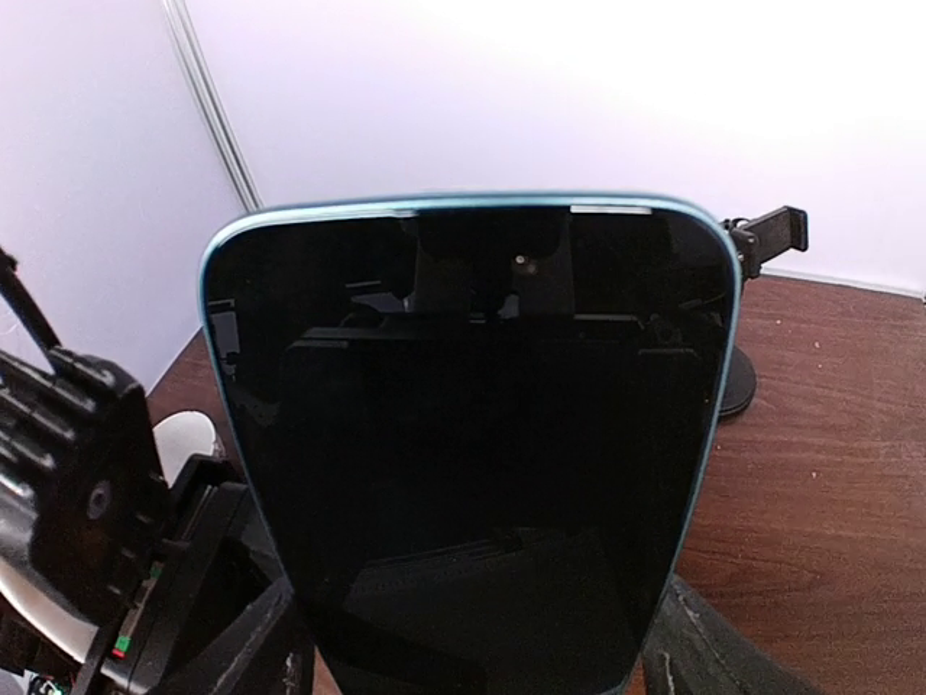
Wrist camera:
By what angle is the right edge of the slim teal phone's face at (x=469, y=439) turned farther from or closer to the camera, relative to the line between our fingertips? 0°
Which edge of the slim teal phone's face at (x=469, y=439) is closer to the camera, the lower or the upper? The upper edge
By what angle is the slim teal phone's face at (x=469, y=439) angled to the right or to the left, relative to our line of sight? 0°
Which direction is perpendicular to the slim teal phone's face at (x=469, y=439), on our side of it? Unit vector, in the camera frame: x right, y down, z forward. (-0.01, 0.38, -0.93)
